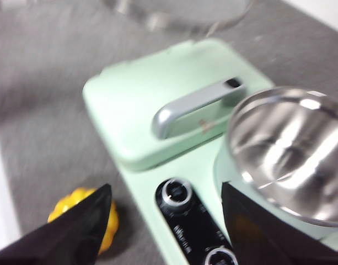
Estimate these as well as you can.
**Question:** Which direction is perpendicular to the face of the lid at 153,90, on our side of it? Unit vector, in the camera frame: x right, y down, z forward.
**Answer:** x=0.02, y=-0.58, z=-0.81

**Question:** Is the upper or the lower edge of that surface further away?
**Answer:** the upper edge

